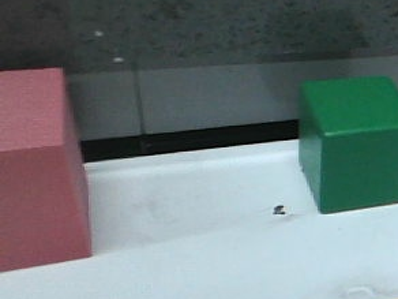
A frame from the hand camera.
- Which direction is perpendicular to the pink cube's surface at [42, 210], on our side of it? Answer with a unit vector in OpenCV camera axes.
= [0.16, 0.56, -0.81]
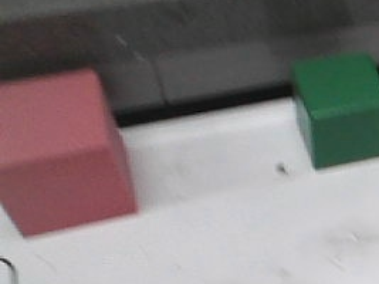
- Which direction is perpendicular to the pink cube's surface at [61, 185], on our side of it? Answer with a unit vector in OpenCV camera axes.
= [0.17, 0.71, -0.69]
